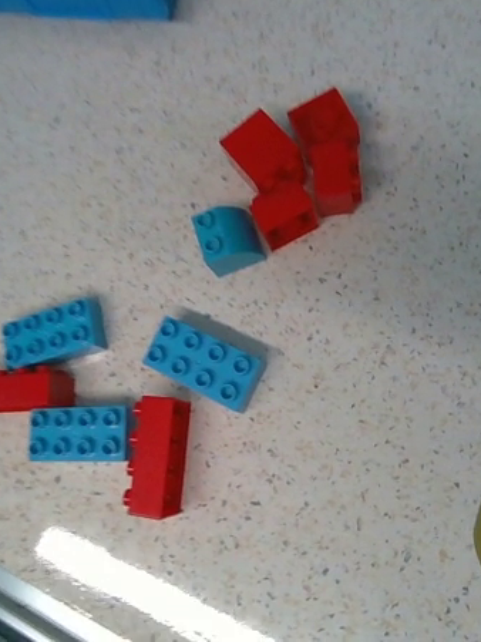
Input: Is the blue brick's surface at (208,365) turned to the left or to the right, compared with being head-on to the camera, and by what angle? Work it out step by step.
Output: Normal (right, down, forward): [-0.23, -0.22, -0.95]
Result: left by 17°
